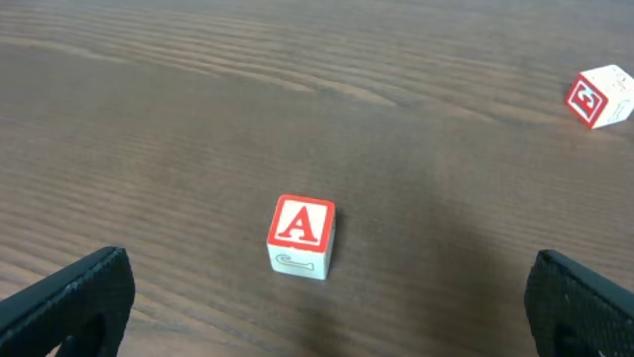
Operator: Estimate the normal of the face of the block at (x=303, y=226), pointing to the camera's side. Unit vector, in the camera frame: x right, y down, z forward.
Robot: (-0.07, -0.58, -0.81)
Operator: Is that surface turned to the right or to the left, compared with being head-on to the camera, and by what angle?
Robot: to the left by 6 degrees
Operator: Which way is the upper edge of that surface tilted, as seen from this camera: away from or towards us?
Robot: away from us
